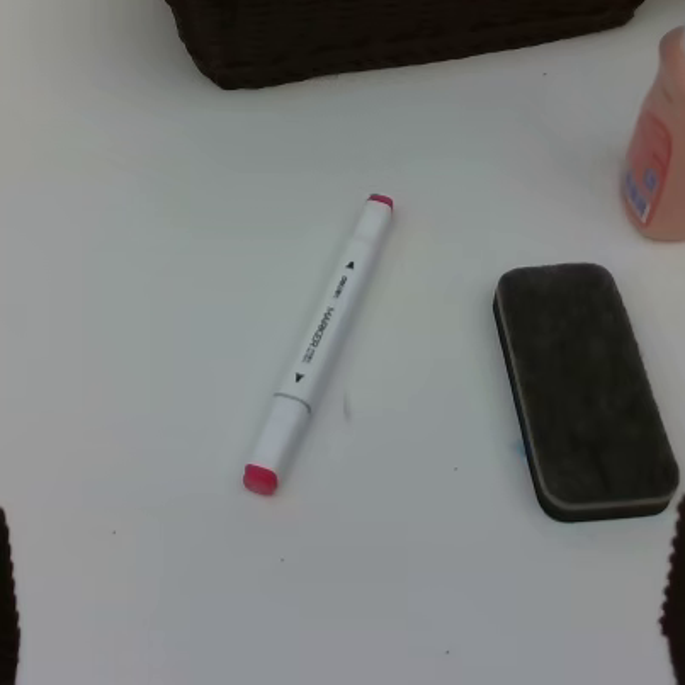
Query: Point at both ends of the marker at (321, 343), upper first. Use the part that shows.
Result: (386, 197) and (255, 492)
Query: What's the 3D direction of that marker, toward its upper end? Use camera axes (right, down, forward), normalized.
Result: x=0.34, y=-0.79, z=0.52
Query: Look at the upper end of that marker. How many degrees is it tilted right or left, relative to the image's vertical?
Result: right by 24 deg
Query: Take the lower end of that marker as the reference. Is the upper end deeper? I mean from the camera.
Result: yes
